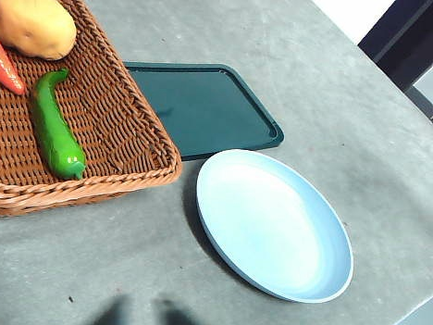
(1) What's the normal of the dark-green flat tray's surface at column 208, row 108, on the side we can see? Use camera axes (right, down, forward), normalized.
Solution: [0.50, -0.64, -0.59]
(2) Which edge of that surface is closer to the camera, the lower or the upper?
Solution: the lower edge
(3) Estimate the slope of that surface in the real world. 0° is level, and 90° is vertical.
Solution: 1 deg
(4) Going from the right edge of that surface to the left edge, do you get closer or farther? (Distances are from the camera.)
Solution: closer
